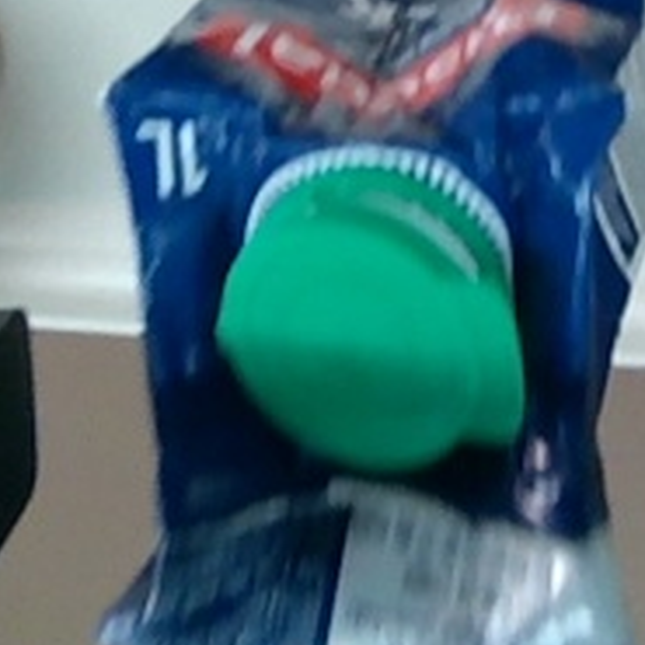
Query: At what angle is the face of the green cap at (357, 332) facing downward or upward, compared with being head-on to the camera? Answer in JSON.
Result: {"direction": "down", "degrees": 32}
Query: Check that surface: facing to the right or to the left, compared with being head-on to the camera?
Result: Left.
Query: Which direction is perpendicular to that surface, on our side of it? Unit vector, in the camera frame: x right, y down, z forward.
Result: (-0.33, 0.50, -0.80)
